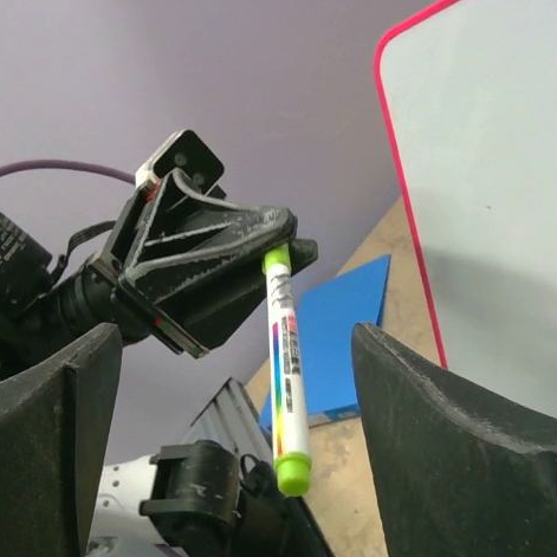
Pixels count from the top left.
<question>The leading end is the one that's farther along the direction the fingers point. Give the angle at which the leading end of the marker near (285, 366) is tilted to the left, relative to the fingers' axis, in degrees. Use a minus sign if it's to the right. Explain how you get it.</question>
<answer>Ends: upper (276, 245); lower (295, 496)
Axis, lower to upper (right, down, forward): (-0.04, -0.57, 0.82)
Fingers: (-0.05, -0.78, 0.63)
Result: -1</answer>
